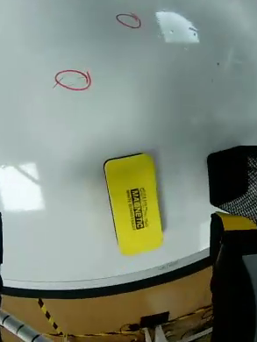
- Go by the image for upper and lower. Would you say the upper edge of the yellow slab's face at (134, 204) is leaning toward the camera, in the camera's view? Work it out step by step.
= Normal (right, down, forward): [0.15, 0.11, -0.98]
Result: Yes.
